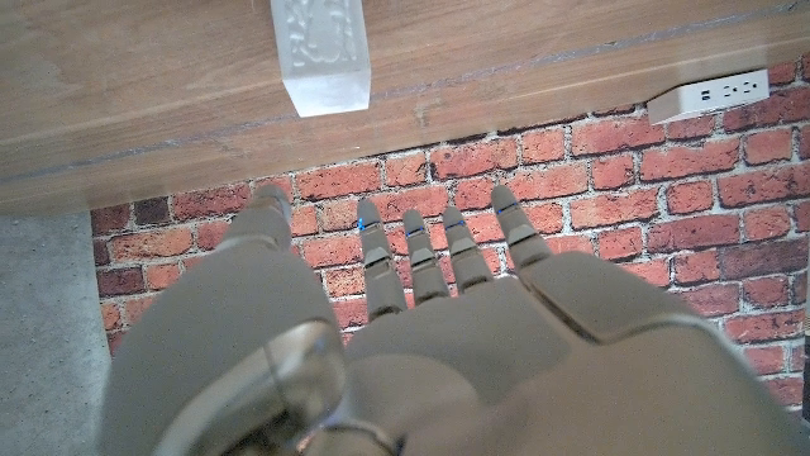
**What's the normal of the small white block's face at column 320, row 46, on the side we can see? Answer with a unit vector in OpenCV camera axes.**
x=0.14, y=0.02, z=-0.99

